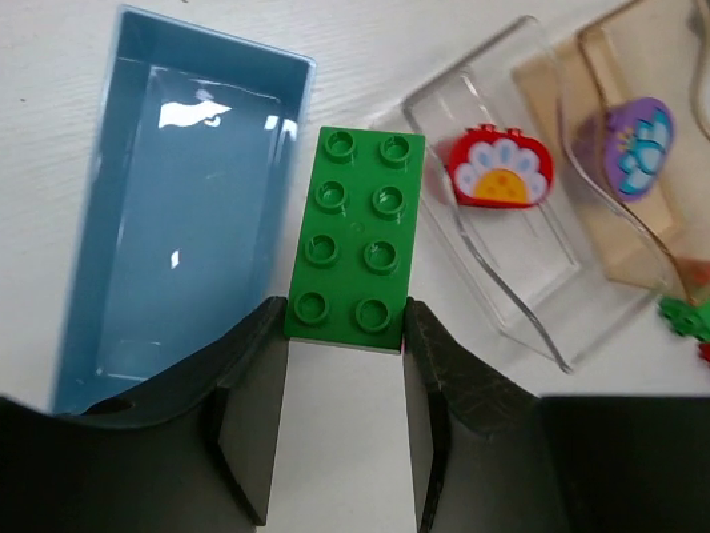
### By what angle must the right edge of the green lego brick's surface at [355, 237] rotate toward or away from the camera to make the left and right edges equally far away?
turn it 3° away from the camera

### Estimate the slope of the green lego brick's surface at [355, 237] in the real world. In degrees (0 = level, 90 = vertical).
31°

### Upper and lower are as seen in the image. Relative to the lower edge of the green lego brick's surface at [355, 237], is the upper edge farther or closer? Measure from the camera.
farther

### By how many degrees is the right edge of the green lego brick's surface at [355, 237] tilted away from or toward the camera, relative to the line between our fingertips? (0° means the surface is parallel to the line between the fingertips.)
1° toward the camera

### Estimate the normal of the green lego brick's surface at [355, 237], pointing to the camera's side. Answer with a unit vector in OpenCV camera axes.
(-0.05, -0.32, -0.95)

